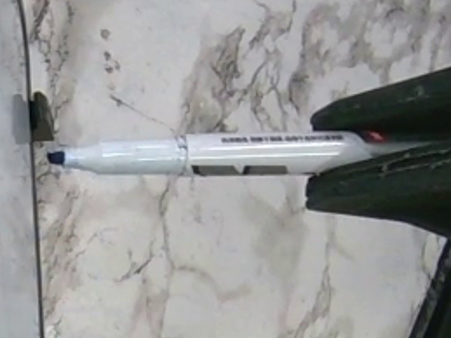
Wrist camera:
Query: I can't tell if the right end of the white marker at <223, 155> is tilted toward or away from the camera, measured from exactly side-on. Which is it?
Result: away
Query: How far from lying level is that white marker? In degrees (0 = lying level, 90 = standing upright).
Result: 25°
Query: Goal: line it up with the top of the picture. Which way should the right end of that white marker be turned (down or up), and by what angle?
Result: turn it 1° down
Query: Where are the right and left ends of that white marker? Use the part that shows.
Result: <421, 150> and <47, 159>
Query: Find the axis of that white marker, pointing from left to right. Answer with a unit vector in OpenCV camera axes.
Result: [0.95, 0.02, 0.31]
